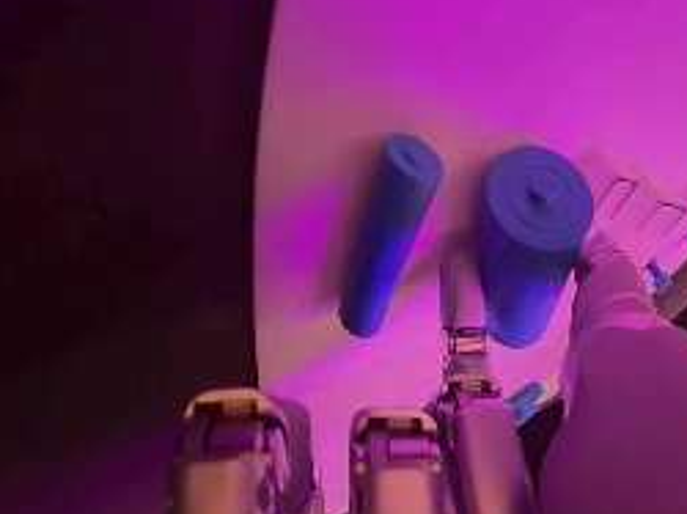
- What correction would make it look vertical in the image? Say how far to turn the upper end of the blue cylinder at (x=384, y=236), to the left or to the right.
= Turn it 20° to the left.
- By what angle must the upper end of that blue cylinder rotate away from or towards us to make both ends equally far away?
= Turn it 40° away from us.
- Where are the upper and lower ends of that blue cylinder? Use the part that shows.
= (x=421, y=141) and (x=353, y=334)
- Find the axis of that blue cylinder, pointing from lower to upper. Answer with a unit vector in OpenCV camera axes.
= (0.23, -0.70, -0.68)
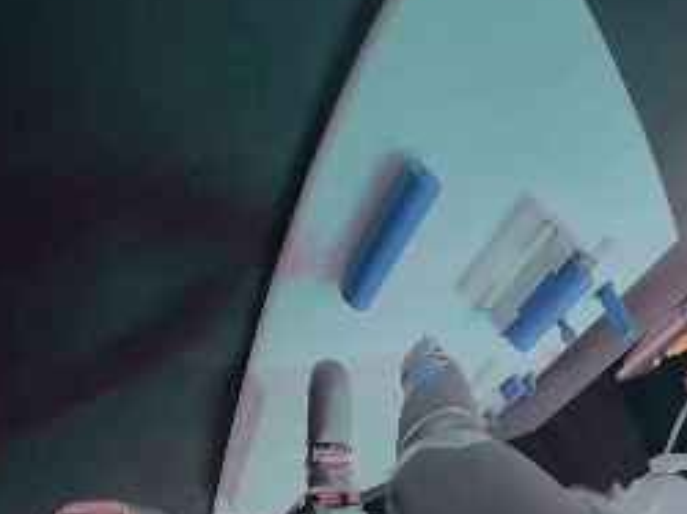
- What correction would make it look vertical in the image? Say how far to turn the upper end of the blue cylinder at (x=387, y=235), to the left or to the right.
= Turn it 30° to the left.
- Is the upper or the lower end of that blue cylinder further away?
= The lower end.
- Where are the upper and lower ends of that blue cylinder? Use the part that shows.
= (x=426, y=169) and (x=350, y=302)
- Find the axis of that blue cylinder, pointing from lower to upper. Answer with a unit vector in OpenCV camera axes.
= (0.46, -0.75, -0.47)
